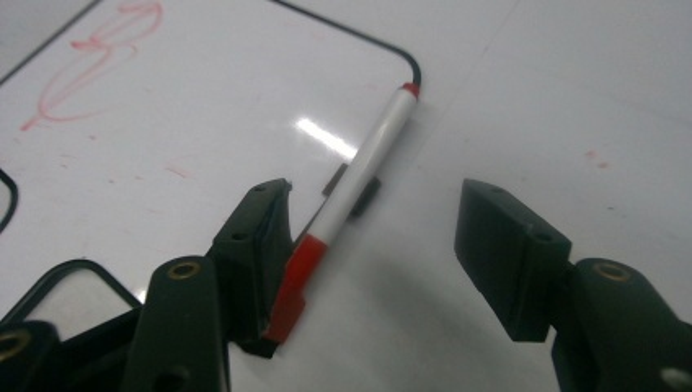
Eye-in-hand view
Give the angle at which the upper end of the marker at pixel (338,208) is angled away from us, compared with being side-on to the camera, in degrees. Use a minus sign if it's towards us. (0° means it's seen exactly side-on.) 14
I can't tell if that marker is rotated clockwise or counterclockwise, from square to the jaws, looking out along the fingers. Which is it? clockwise
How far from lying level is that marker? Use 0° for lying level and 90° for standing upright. 3°
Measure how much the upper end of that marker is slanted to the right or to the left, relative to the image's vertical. 30° to the right
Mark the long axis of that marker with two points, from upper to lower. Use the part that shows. (412,83) and (263,337)
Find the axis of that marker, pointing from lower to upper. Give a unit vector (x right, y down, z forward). [0.49, -0.84, 0.24]
